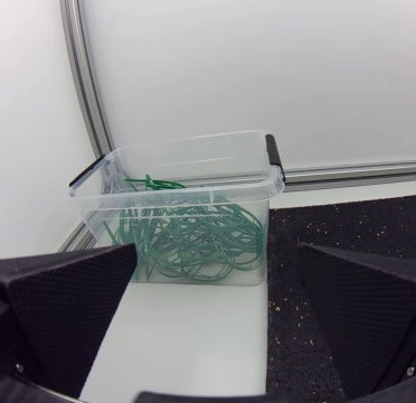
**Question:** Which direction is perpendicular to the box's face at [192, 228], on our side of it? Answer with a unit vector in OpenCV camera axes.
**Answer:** x=-0.14, y=0.65, z=-0.75

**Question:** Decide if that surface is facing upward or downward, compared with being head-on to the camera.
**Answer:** Downward.

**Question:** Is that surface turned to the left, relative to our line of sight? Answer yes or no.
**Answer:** Yes.

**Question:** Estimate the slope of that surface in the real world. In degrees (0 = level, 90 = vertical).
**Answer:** 82°.

